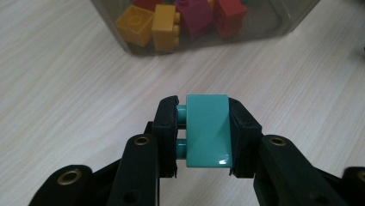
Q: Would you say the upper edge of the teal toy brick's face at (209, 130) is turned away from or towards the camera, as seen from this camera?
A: away from the camera
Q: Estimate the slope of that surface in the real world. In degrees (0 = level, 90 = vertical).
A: 3 degrees
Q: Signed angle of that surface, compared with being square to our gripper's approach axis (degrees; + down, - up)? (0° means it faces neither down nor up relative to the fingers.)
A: -43
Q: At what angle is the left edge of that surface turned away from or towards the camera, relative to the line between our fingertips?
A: 3 degrees away from the camera
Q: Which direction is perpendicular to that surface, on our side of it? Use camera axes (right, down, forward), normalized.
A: x=-0.06, y=-0.43, z=-0.90
